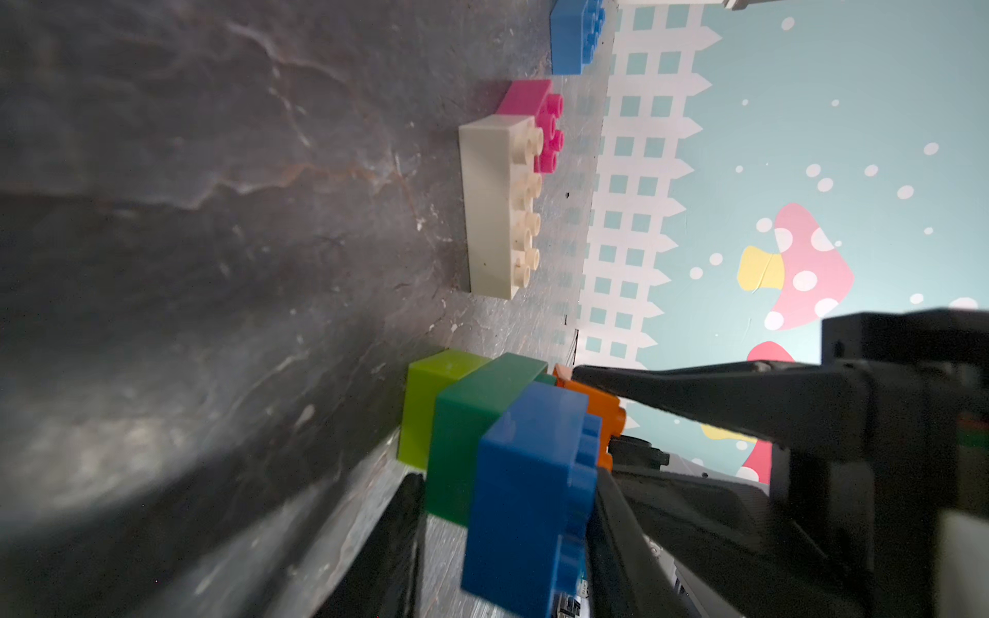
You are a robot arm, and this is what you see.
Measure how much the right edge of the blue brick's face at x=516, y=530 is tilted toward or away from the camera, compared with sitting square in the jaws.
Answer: 18 degrees toward
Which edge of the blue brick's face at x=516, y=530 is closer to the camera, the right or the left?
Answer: right
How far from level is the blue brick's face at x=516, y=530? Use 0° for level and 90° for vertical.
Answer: 90 degrees
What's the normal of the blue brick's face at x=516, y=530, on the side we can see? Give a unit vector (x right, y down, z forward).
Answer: [-0.32, 0.03, -0.95]
